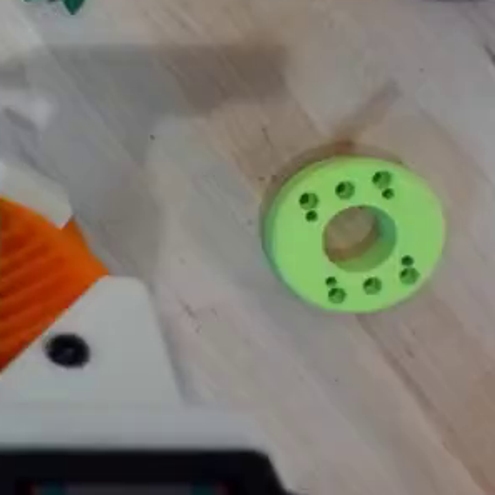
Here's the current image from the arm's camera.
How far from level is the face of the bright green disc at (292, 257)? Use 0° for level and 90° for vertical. 1 degree
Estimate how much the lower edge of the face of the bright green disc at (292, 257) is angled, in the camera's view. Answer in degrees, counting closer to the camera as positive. -17
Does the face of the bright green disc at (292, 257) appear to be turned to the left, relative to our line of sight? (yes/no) no
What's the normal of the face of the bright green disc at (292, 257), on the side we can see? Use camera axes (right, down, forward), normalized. [0.27, 0.27, -0.92]
